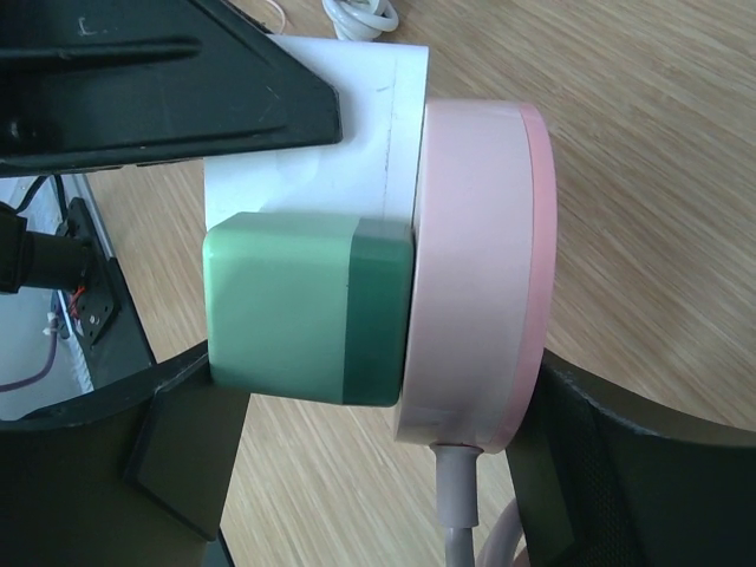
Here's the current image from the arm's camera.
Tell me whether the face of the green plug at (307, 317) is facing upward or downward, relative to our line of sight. downward
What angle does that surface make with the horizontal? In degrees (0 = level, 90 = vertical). 37°
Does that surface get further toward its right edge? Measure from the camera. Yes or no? no
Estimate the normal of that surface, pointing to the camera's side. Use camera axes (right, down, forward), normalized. [-0.12, 0.30, -0.95]
